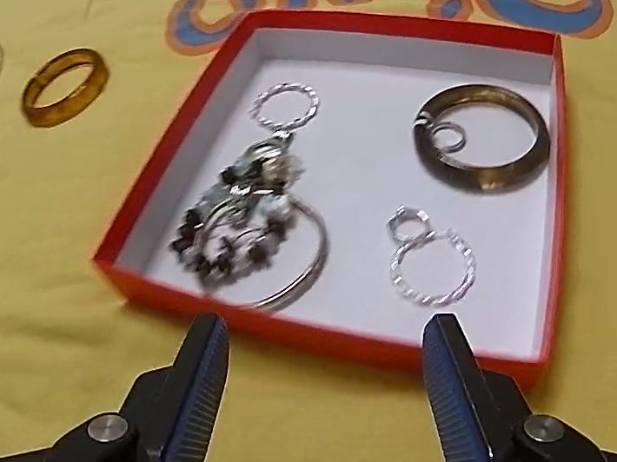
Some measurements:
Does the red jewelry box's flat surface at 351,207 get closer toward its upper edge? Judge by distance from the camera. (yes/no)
No.
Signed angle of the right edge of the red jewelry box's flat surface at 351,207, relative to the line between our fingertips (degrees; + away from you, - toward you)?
-8
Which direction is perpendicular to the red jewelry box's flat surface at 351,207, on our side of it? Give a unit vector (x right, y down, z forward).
(-0.15, -0.56, -0.81)
